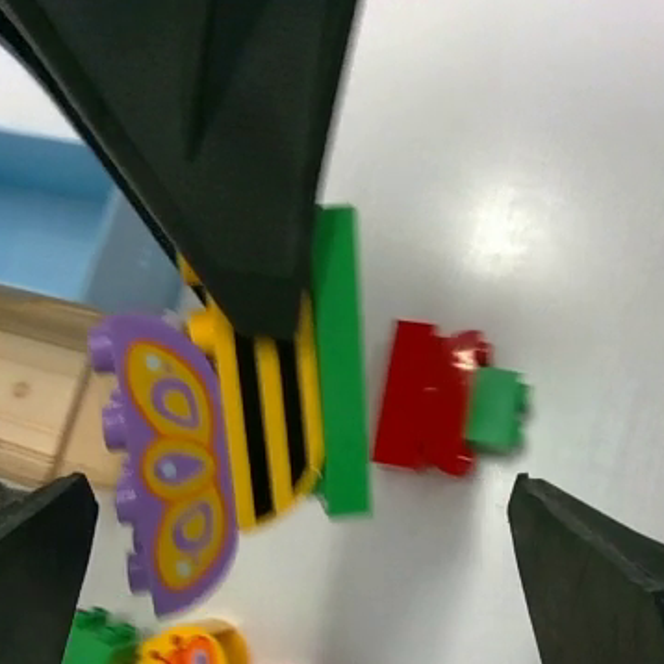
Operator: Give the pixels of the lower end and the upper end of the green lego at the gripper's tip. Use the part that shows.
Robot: x=348, y=515 and x=334, y=206
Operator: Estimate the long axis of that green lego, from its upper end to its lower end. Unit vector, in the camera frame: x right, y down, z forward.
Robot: (0.05, 0.99, 0.16)
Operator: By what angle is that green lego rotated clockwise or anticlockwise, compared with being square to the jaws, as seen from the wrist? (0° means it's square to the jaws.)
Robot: 3° anticlockwise
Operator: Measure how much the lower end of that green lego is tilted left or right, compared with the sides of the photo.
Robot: 3° right
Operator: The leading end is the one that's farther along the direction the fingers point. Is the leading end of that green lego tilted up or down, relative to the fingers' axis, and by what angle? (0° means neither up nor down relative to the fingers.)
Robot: 55° up
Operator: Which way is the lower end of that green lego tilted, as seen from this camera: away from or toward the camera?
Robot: Away
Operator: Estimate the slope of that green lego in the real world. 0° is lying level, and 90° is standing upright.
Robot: 26°
